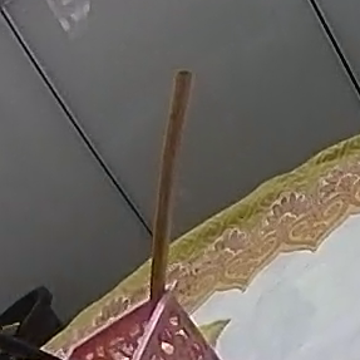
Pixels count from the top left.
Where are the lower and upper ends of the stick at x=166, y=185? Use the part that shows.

x=155, y=302 and x=184, y=69

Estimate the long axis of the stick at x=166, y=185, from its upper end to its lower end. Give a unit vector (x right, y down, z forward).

(-0.08, 0.99, -0.09)

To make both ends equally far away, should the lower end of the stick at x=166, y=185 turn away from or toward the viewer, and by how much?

turn it away from the viewer by 5°

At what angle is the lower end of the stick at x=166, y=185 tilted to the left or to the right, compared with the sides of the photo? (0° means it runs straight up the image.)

left by 7°

